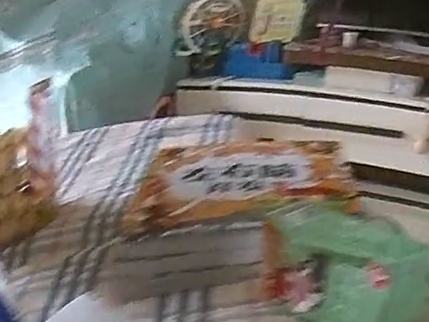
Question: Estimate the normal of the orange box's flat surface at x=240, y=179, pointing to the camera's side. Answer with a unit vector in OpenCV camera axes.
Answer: (-0.02, -0.94, -0.34)

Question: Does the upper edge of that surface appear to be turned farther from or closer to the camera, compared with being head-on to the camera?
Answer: farther

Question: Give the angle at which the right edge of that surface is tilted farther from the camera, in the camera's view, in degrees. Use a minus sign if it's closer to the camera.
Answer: 0

